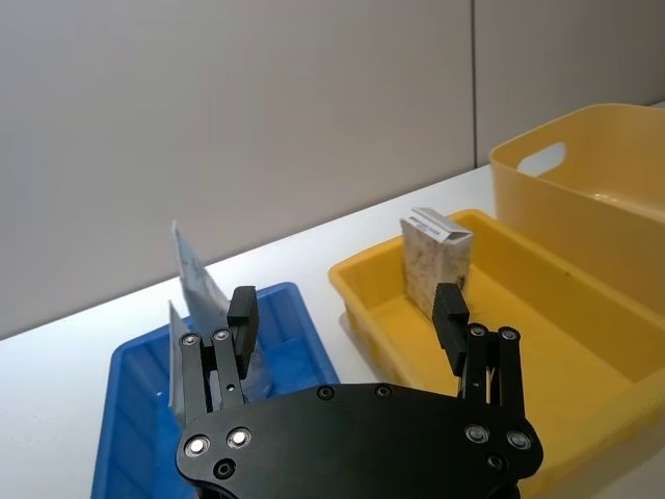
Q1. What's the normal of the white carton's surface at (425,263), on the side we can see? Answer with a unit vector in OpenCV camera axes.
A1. [-0.89, 0.34, -0.30]

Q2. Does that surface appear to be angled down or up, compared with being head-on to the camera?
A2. down

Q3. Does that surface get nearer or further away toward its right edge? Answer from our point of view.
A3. nearer

